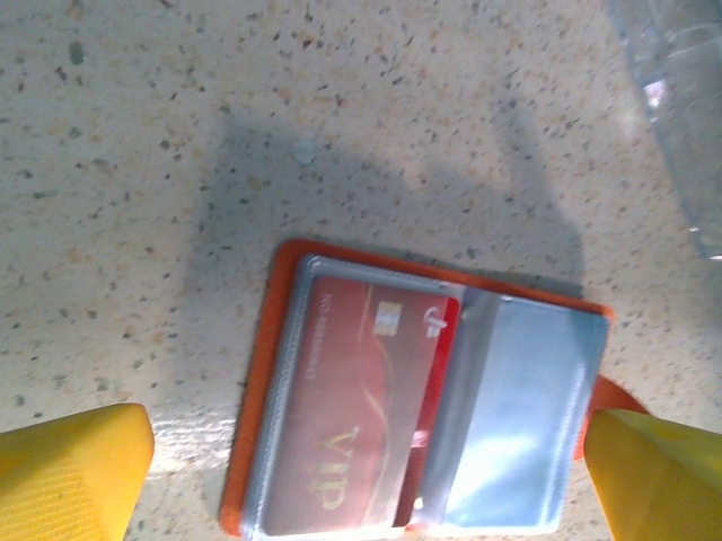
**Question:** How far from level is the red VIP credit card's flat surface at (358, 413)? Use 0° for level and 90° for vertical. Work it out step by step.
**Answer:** Normal (right, down, forward): [0.36, 0.14, -0.92]
Up: [0.37, 0.15, -0.92]
Result: 1 deg

